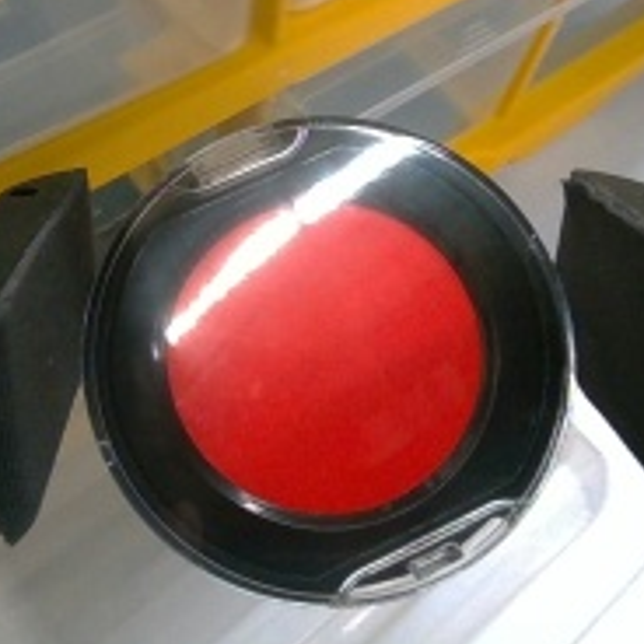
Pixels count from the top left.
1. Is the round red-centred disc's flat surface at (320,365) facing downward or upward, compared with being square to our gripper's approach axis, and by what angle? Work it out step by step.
Normal (right, down, forward): [0.09, -0.16, -0.98]
Fingers: [-0.06, -0.34, 0.94]
Result: 29° up
